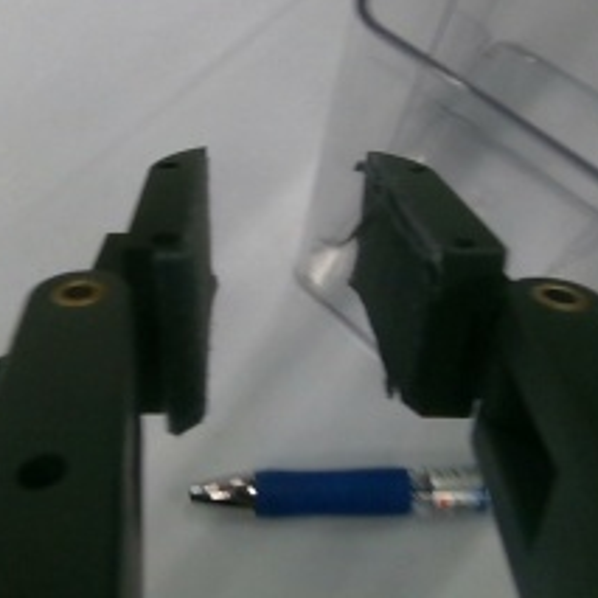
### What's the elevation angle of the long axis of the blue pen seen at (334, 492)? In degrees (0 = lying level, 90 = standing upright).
1 degree.

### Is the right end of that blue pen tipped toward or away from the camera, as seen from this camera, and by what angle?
Away by 8 degrees.

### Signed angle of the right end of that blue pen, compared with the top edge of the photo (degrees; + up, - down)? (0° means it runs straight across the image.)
1

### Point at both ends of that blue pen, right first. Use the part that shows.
(488, 490) and (189, 494)

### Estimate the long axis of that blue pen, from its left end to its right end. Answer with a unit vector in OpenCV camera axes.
(1.00, -0.02, 0.08)

